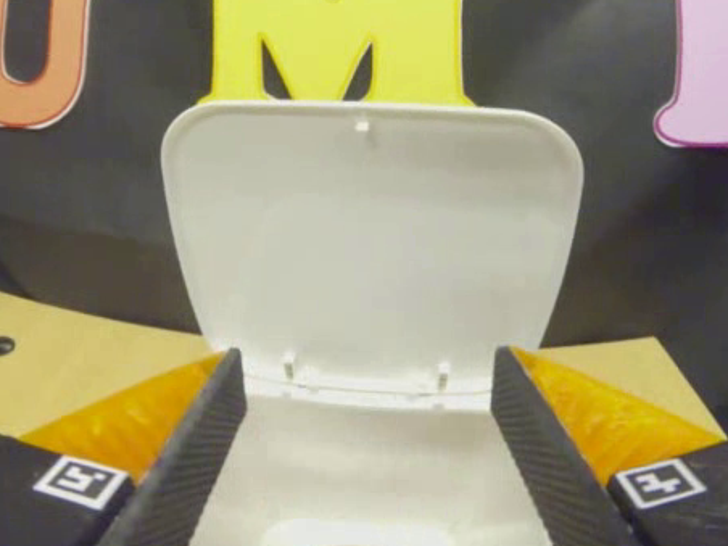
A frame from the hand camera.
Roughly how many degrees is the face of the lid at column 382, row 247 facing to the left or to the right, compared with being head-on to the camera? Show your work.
Normal (right, down, forward): [-0.12, 0.60, -0.79]
Result: Left by 6 deg
